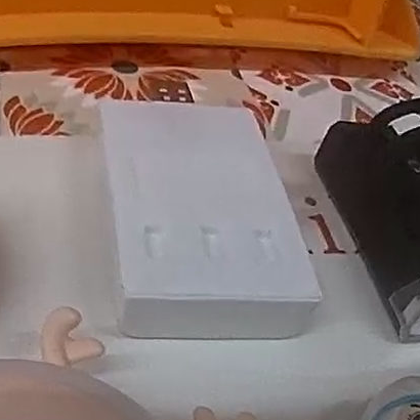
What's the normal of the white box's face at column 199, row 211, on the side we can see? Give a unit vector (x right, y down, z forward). x=0.21, y=-0.71, z=-0.67
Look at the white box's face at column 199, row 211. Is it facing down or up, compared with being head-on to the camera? Up.
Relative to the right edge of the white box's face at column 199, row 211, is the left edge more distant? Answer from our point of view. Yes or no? No.
